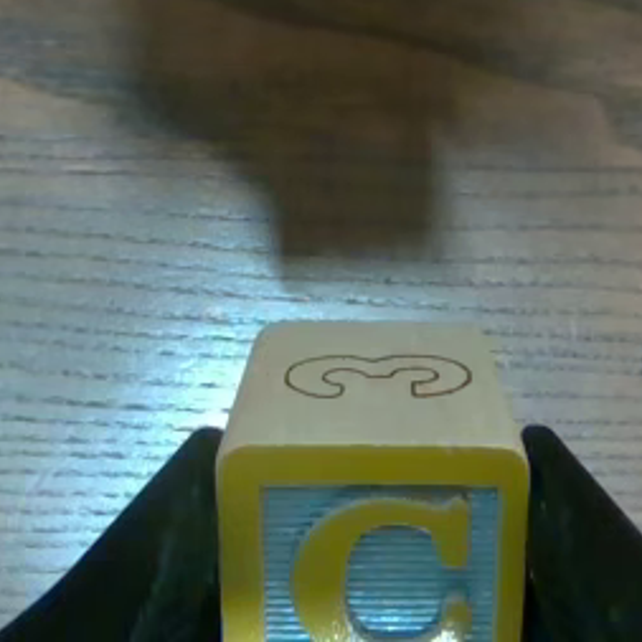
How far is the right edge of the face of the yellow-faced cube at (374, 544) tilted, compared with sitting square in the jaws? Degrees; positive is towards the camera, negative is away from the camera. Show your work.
Normal (right, down, forward): (-0.04, 0.36, -0.93)
Line between the fingertips: (1.00, 0.01, -0.04)
Result: 0

